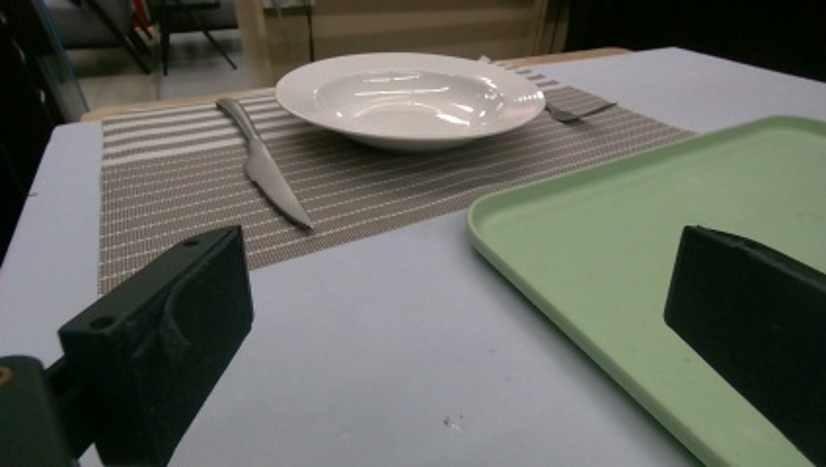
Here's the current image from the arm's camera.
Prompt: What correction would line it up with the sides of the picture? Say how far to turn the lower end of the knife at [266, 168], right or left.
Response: turn it 27° left

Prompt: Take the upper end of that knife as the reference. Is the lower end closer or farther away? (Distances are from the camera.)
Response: closer

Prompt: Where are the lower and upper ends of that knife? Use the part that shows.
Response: [300, 235] and [228, 95]

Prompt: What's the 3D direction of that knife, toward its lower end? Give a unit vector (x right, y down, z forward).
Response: x=0.47, y=0.54, z=-0.70

